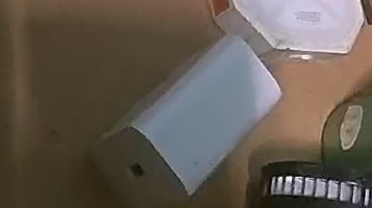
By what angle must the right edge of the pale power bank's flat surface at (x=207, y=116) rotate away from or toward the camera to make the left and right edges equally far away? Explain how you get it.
Normal (right, down, forward): x=0.44, y=-0.22, z=-0.87
Result: Turn it 28 degrees toward the camera.

